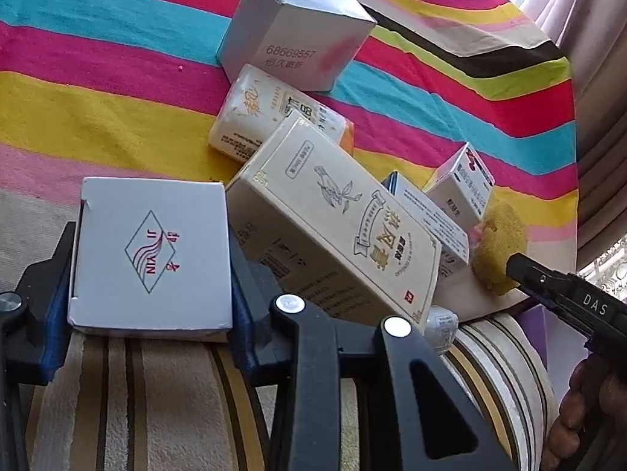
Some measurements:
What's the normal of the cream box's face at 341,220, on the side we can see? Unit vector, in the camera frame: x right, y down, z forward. (0.56, -0.37, -0.74)
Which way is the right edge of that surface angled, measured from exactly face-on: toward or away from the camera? away
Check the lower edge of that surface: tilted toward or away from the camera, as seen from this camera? toward
